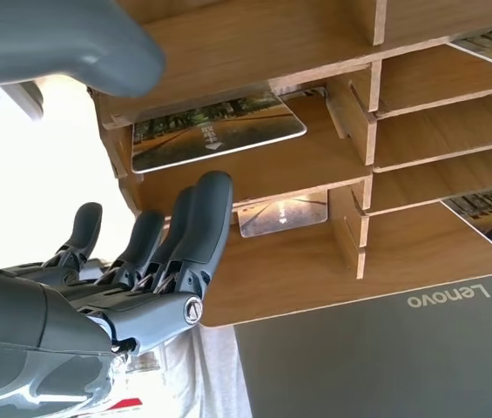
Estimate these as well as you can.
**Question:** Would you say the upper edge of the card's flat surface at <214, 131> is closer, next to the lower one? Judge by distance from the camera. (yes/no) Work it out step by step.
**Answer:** Normal (right, down, forward): x=-0.11, y=-0.77, z=-0.63
Result: no

